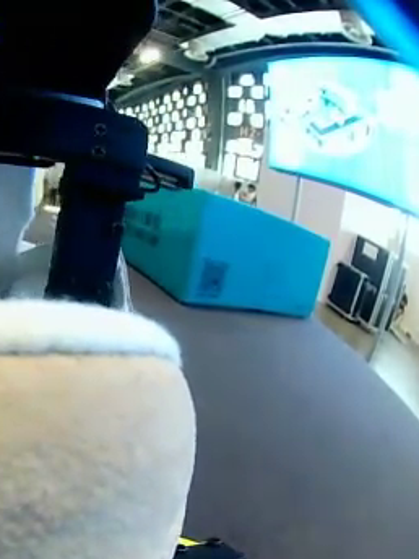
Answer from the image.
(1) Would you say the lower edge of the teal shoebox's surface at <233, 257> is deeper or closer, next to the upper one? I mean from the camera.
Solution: deeper
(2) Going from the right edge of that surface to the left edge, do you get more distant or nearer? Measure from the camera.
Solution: nearer
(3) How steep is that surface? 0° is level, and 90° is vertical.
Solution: 90°
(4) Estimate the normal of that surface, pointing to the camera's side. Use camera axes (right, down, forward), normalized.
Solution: (0.59, 0.35, -0.72)
